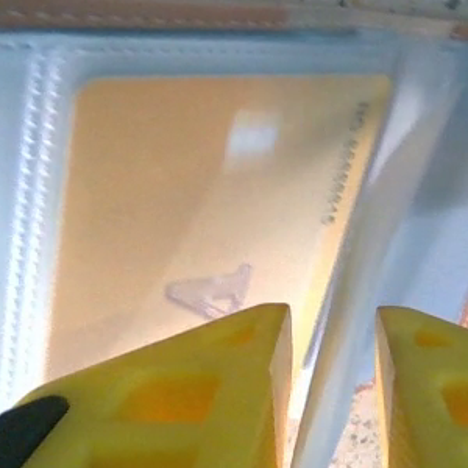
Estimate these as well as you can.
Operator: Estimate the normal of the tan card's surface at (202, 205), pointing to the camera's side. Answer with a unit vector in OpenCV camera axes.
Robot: (0.51, 0.54, -0.67)
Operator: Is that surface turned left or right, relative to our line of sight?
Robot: Right.
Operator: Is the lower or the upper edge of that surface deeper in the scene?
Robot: The lower edge.
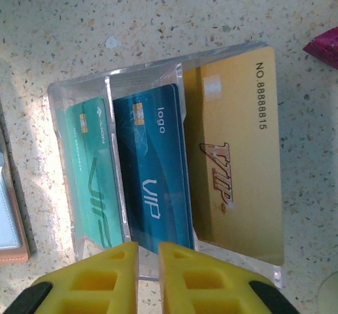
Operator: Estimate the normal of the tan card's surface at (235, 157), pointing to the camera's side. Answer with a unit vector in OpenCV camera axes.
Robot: (-0.68, 0.18, -0.71)
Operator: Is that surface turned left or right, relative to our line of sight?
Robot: Left.
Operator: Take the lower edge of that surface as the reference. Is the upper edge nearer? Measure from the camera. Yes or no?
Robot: Yes.
